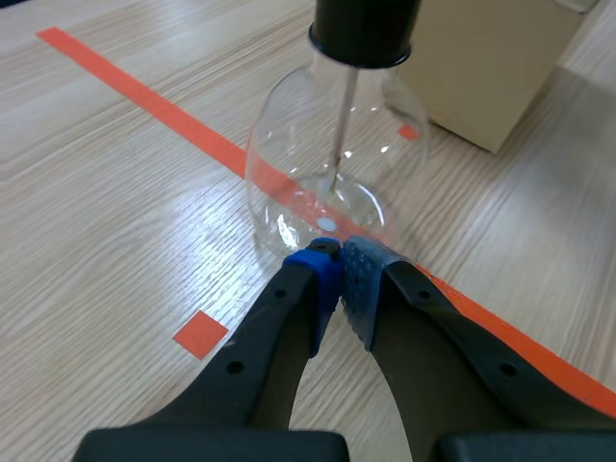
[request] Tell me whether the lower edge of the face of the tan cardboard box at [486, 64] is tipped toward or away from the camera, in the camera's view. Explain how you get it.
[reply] Normal (right, down, forward): [-0.62, 0.61, -0.49]
Result: Away from the camera.
